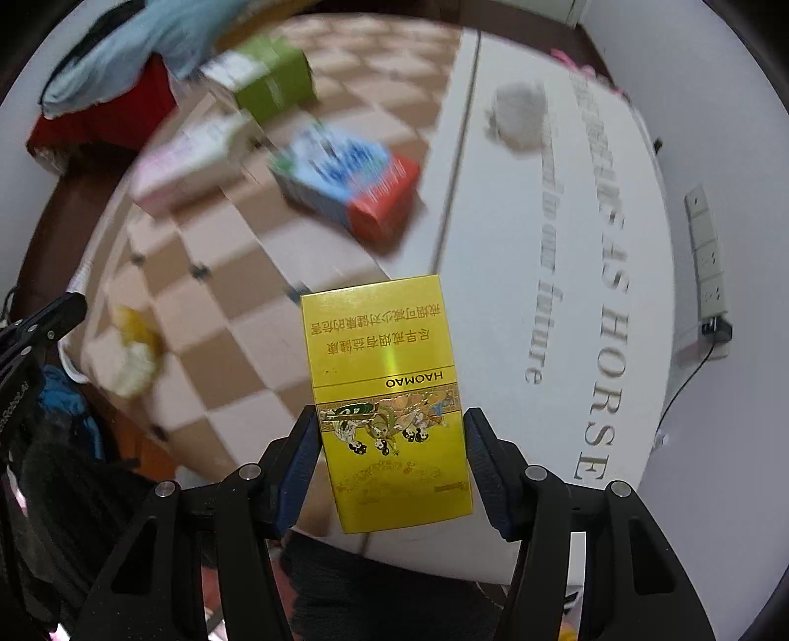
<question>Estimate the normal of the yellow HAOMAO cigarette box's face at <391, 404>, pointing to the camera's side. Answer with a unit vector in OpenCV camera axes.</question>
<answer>(0.07, -0.21, -0.98)</answer>
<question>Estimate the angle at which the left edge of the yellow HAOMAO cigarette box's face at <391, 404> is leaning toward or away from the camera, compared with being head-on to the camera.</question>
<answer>3 deg toward</answer>
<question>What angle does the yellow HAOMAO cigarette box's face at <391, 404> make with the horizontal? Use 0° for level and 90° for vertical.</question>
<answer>4 deg</answer>
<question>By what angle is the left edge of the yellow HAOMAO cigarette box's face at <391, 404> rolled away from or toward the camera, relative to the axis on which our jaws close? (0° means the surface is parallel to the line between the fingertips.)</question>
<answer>3 deg toward</answer>
